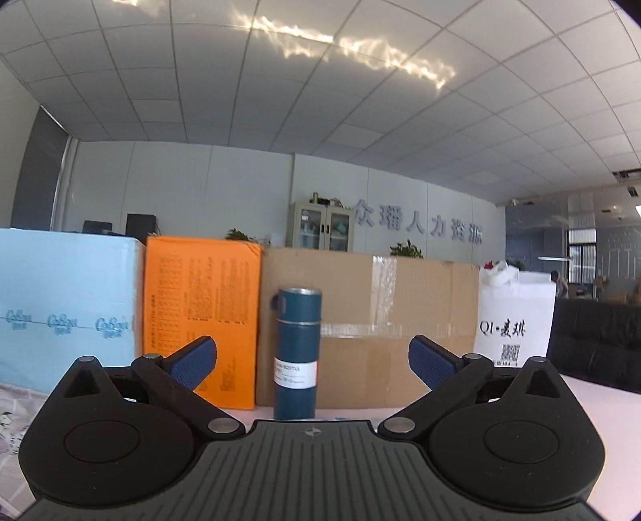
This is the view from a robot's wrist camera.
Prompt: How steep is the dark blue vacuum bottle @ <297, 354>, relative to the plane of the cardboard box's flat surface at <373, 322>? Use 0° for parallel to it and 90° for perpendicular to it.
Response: 2 degrees.

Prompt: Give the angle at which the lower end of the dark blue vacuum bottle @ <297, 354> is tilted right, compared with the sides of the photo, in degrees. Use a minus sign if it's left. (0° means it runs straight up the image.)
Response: -1

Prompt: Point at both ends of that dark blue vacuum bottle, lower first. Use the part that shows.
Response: <296, 420> and <298, 288>

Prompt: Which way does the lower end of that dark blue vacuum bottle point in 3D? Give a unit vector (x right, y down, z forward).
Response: x=-0.02, y=1.00, z=-0.01

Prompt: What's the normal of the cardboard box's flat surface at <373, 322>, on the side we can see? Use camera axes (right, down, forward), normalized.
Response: x=0.12, y=-0.04, z=-0.99

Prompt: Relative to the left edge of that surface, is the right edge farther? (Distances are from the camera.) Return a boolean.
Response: True

